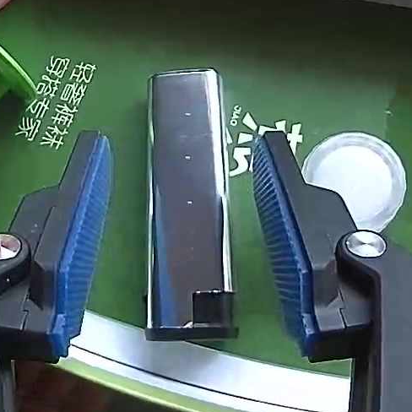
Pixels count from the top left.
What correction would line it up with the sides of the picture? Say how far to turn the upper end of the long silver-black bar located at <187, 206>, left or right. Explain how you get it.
Ends: upper <180, 69>; lower <193, 342>
Result: Turn it 3° right.

